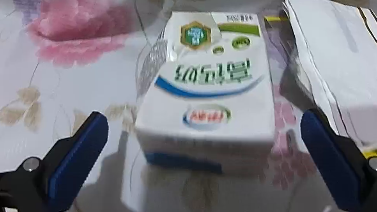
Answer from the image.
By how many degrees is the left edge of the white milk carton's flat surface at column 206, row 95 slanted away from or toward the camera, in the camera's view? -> 3 degrees away.
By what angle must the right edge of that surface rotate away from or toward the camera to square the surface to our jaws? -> Turn it 3 degrees away from the camera.
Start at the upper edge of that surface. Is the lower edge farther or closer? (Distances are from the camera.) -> Closer.
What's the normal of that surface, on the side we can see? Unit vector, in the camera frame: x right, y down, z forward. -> (-0.09, -0.63, -0.77)
